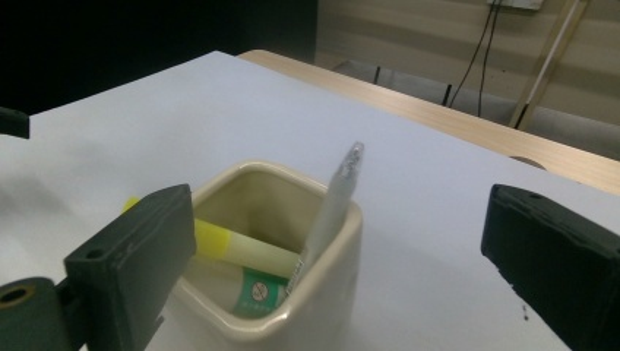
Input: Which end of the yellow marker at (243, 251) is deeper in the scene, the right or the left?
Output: Right
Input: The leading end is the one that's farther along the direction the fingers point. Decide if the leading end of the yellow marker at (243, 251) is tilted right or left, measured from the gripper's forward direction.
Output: Right
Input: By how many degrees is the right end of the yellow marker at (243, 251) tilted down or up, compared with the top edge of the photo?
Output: 17° down
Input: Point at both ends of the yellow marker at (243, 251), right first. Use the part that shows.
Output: (295, 267) and (189, 234)
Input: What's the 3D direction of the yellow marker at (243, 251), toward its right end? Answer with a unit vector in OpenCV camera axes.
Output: (0.68, 0.40, 0.61)
